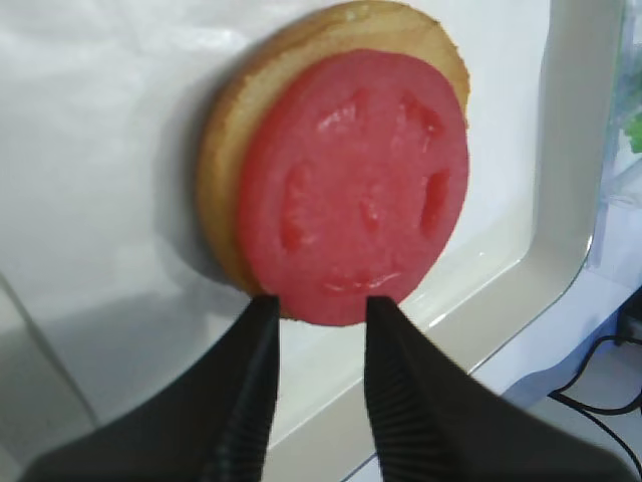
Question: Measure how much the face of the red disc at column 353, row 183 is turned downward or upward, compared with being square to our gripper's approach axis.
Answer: 4 degrees down

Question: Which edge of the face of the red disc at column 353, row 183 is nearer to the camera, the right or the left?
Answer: Left

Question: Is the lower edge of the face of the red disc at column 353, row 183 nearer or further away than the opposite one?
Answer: Further away

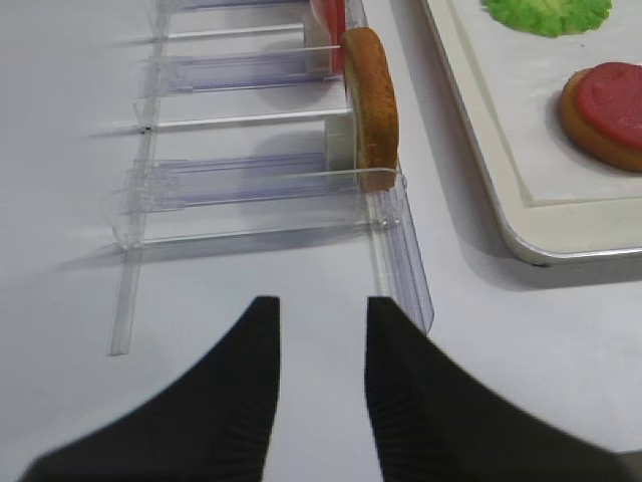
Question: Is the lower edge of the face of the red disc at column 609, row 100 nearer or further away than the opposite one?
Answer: Nearer

